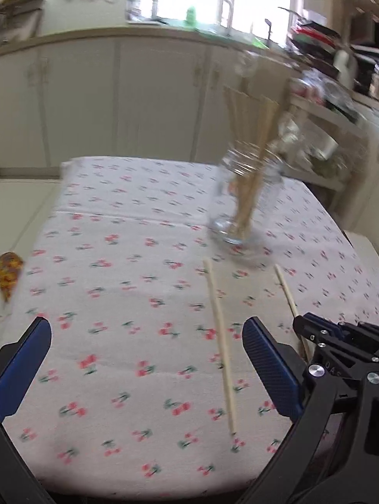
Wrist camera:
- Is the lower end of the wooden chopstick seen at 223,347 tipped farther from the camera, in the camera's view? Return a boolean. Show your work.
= Ends: lower 233,436; upper 206,257
Axis, upper to lower (right, down, forward): (0.11, 0.69, -0.71)
Result: False
